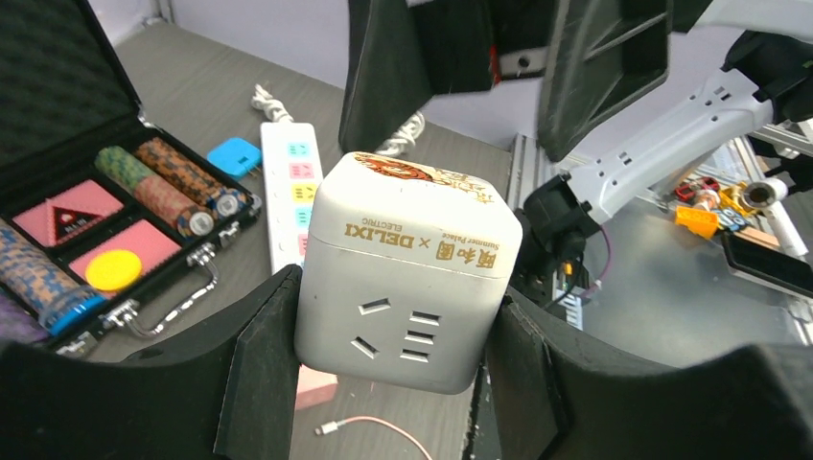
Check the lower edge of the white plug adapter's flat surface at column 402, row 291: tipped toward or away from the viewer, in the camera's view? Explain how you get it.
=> Normal (right, down, forward): (-0.01, 0.36, -0.93)
Result: Away.
